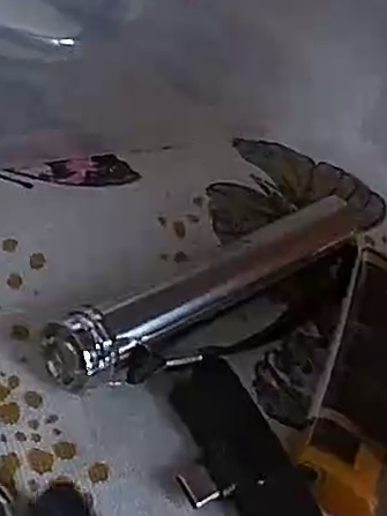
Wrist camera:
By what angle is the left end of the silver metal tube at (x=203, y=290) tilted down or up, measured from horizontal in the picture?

down by 28°

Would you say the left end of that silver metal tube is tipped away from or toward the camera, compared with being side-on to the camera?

toward

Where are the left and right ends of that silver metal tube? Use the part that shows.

(x=46, y=369) and (x=354, y=207)

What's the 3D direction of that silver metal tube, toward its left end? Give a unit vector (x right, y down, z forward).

x=-0.65, y=0.30, z=-0.70

